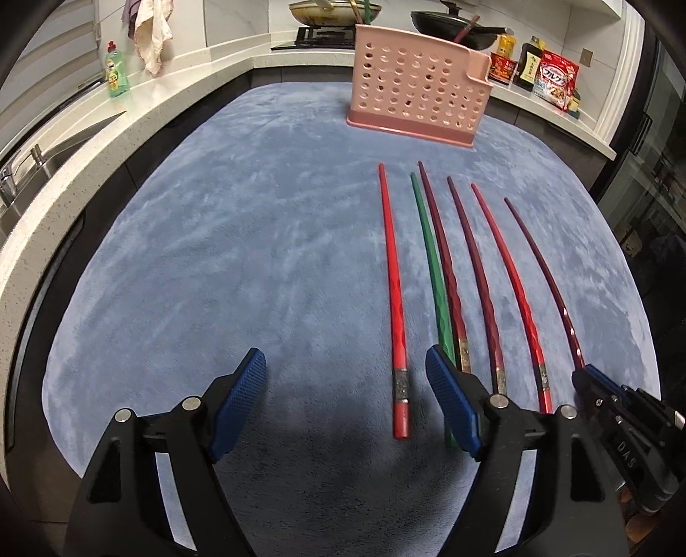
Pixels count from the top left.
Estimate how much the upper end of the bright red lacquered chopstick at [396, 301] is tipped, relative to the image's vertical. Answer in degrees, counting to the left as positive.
4
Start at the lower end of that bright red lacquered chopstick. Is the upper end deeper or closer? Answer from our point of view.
Deeper.
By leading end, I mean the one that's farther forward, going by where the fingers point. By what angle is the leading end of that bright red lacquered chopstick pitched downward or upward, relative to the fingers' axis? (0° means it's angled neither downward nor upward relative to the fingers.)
Upward by 41 degrees.
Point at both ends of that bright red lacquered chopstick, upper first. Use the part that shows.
[380, 163] and [402, 439]
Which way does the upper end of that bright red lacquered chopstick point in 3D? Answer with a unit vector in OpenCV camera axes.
x=0.03, y=-0.83, z=0.56
